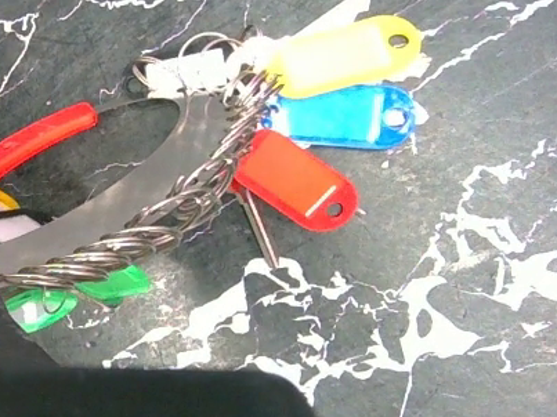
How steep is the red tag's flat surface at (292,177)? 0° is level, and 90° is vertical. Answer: 26 degrees
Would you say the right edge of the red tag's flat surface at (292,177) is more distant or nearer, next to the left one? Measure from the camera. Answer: more distant
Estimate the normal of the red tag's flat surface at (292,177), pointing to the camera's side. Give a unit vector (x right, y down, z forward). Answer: (0.39, 0.14, -0.91)
